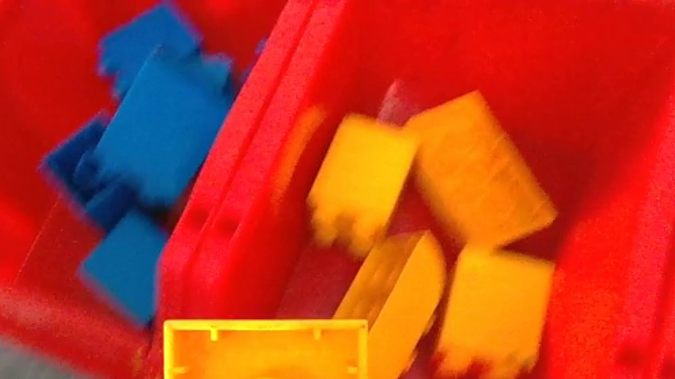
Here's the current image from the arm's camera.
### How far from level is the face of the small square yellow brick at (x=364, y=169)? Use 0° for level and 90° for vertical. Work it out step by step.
Normal (right, down, forward): [0.03, -0.48, -0.88]
Up: [-0.02, -0.49, -0.87]
Result: 3 degrees.

